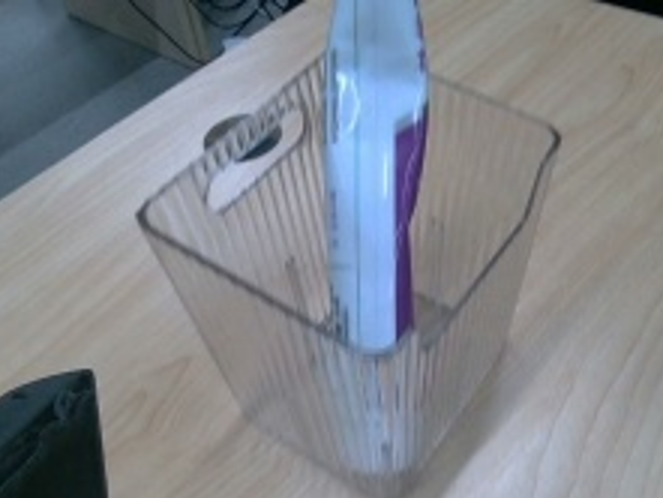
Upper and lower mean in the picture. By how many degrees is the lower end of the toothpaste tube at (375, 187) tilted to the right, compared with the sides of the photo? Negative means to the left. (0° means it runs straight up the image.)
-3
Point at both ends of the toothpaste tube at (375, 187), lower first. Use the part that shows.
(367, 352) and (383, 1)
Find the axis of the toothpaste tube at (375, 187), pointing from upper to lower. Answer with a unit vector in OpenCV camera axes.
x=-0.04, y=1.00, z=-0.01
